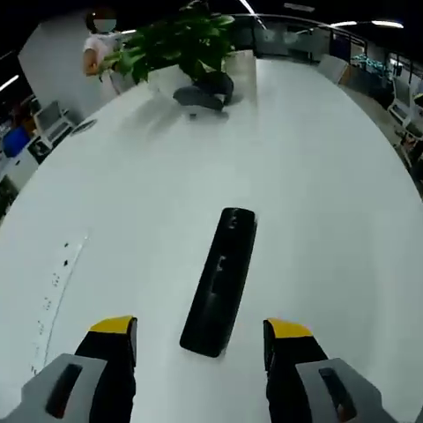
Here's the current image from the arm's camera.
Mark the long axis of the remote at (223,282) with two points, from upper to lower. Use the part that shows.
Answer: (240,208) and (202,355)
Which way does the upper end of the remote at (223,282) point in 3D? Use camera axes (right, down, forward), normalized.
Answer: [0.25, -0.81, 0.53]
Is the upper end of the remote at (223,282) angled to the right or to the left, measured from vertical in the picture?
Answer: right
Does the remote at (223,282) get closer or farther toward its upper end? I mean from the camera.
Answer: farther
